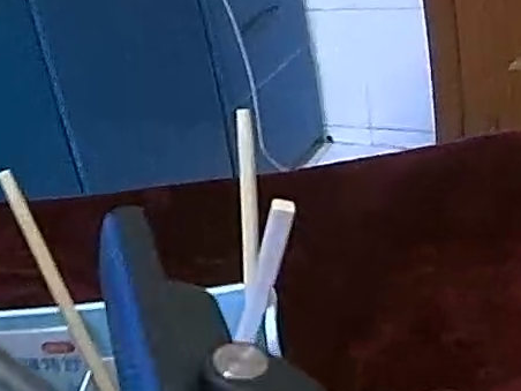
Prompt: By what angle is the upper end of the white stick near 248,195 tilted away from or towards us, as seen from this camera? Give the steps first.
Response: Ends: upper 244,108; lower 250,281
Axis, lower to upper (right, down, forward): x=-0.05, y=-1.00, z=-0.07
Result: 4° towards us

